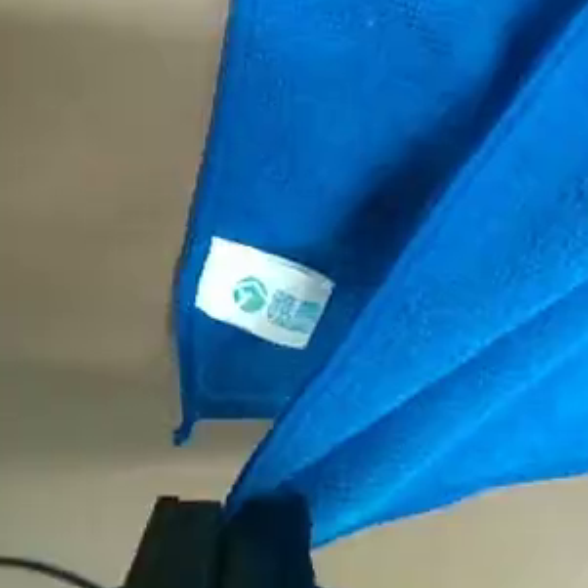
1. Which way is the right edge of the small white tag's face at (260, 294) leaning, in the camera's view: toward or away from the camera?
away from the camera
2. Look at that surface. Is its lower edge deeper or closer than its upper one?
deeper
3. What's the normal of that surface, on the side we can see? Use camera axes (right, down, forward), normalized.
[0.22, 0.37, -0.90]
